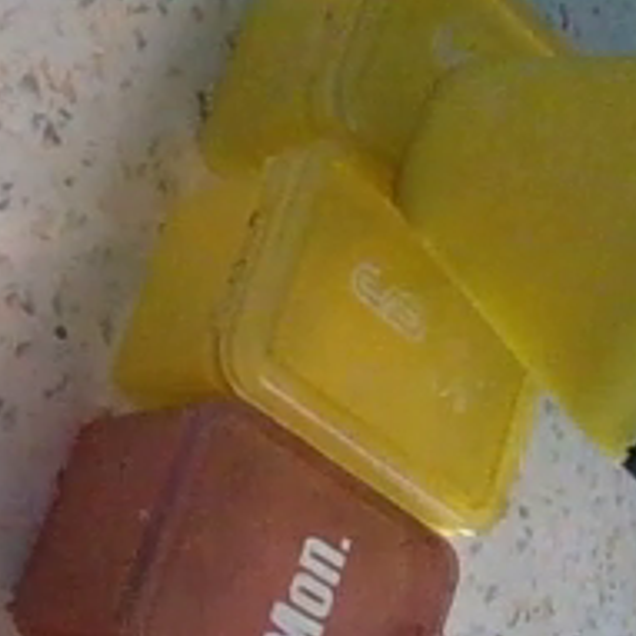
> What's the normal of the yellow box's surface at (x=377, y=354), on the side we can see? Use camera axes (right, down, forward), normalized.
(0.70, -0.11, -0.71)
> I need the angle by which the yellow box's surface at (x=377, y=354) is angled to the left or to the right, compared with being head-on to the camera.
to the right by 47 degrees
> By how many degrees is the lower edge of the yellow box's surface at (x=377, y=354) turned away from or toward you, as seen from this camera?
toward me by 7 degrees
